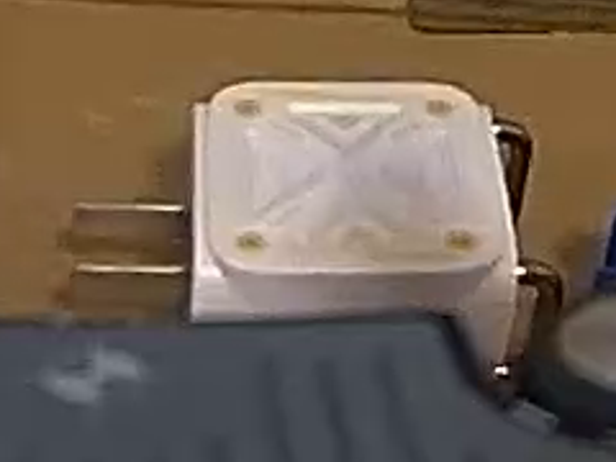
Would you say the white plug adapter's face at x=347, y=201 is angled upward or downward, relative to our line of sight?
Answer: Up
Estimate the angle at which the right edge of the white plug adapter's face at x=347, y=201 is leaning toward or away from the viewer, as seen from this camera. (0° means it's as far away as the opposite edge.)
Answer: 7 degrees away
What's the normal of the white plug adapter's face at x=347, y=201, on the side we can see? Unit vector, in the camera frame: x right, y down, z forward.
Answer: x=0.07, y=-0.68, z=-0.73
